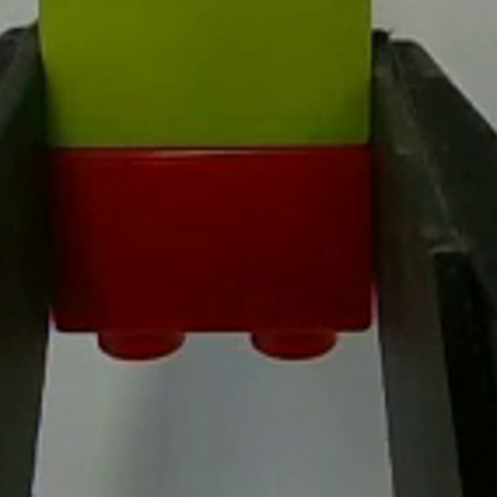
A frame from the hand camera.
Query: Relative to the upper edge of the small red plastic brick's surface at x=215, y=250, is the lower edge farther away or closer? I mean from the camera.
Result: Farther away
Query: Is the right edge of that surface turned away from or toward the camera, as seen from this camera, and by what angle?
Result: Toward the camera by 2°
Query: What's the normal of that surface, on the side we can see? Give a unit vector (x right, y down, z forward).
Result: [-0.01, 0.43, -0.90]
